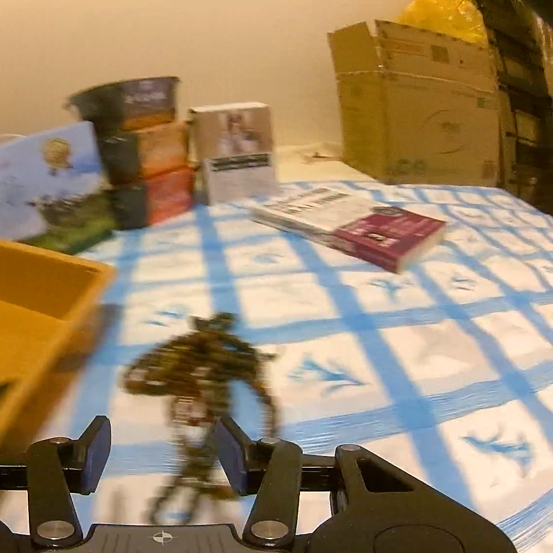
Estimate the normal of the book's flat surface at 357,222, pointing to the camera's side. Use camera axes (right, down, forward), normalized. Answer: (-0.01, -0.88, -0.48)
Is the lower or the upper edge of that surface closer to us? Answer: Lower.
